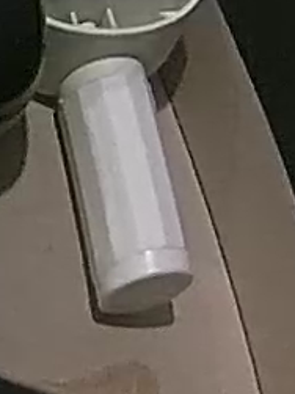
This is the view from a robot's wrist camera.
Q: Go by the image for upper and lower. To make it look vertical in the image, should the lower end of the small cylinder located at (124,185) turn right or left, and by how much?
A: turn it 10° left
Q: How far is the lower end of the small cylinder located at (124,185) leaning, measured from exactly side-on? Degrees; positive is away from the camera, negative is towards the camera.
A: -21
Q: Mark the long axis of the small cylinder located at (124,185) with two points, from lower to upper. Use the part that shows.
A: (142,311) and (100,60)
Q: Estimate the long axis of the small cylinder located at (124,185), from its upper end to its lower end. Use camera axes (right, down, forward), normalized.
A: x=0.21, y=0.91, z=-0.35
